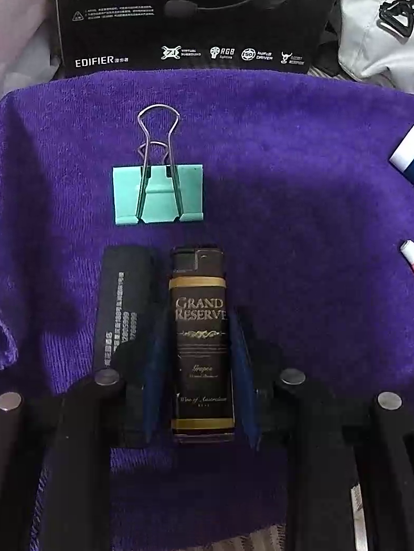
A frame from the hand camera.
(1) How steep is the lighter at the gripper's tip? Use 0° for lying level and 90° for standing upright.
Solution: 3 degrees.
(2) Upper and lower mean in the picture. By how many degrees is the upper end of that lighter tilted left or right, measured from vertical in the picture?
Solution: 0 degrees.
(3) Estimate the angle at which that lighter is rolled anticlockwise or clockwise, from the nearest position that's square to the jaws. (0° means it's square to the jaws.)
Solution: 0 degrees.
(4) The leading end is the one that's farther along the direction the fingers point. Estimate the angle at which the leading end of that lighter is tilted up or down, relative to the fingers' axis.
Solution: Up by 47 degrees.
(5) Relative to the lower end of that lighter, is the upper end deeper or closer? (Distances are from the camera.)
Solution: Deeper.
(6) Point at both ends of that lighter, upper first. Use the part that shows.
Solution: column 200, row 247 and column 201, row 441
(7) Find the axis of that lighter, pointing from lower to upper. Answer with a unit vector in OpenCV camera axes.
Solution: [-0.01, -0.94, 0.35]
